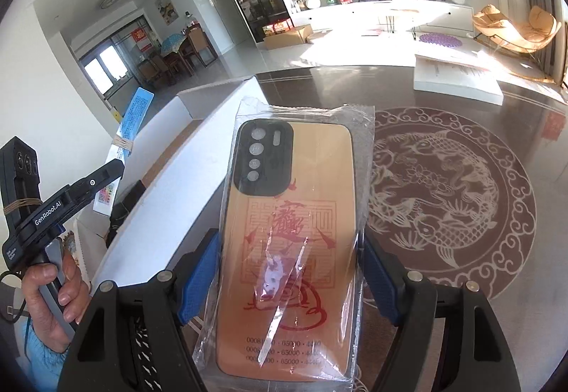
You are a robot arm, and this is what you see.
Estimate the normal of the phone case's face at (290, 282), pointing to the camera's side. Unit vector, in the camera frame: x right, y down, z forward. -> [-0.01, -0.30, -0.95]
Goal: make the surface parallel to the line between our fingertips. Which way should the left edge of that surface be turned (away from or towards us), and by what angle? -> 0 deg
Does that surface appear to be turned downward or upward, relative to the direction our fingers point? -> up
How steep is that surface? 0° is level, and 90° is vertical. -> 27 deg
